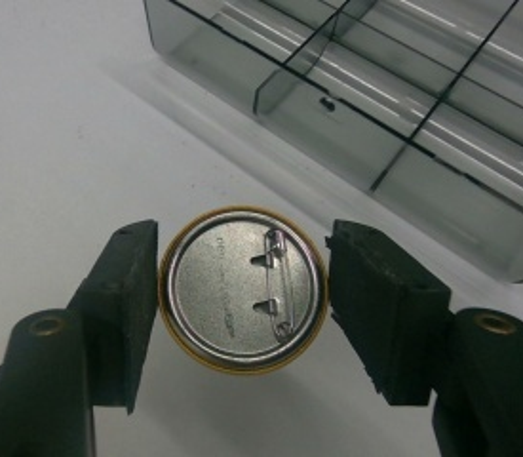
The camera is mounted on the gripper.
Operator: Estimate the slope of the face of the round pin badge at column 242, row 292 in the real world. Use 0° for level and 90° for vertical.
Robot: 8°.
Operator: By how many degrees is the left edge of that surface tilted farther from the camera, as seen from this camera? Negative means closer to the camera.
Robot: -2
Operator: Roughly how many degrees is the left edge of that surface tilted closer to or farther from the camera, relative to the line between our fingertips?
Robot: Farther from the camera by 3°.
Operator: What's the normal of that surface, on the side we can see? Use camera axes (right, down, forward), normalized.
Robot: [0.08, -0.28, -0.96]
